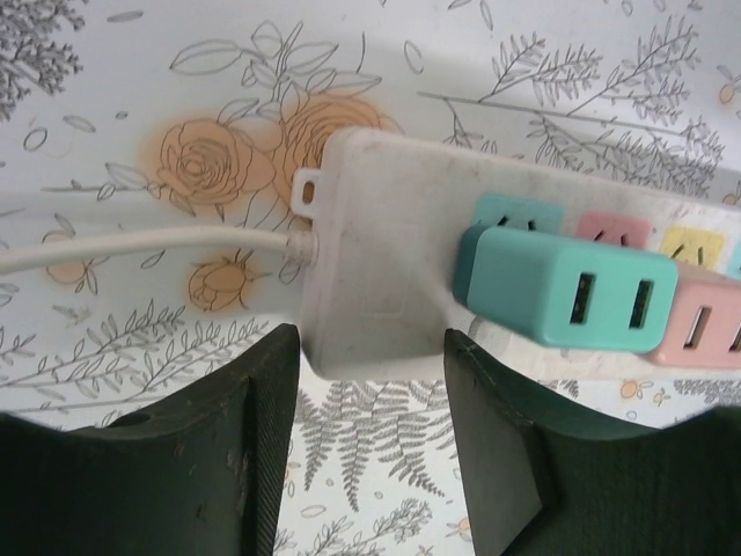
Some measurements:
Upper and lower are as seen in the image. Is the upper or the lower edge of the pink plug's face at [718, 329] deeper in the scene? Lower
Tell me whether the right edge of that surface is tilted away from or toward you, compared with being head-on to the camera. Away
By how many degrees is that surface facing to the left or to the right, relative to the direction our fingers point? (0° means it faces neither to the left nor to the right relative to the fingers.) 21 degrees right
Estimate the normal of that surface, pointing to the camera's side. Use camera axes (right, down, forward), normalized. [0.29, 0.29, -0.91]
